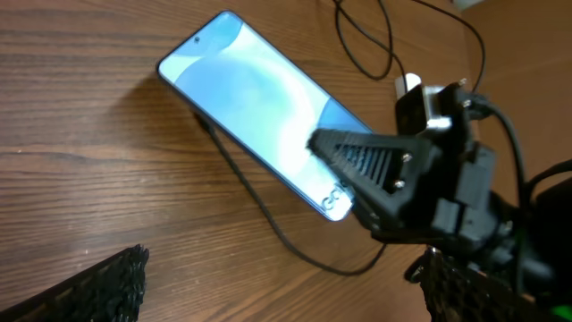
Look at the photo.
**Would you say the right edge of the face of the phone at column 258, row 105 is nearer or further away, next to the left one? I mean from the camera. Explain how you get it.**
Normal (right, down, forward): (0.25, -0.23, -0.94)
Result: further away

